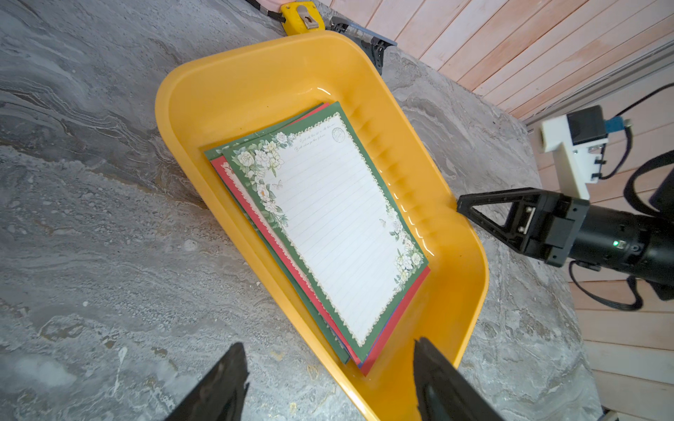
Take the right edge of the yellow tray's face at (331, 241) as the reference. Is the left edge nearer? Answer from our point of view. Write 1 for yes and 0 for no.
1
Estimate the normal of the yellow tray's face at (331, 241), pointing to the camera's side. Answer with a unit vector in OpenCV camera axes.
x=0.50, y=-0.27, z=-0.83
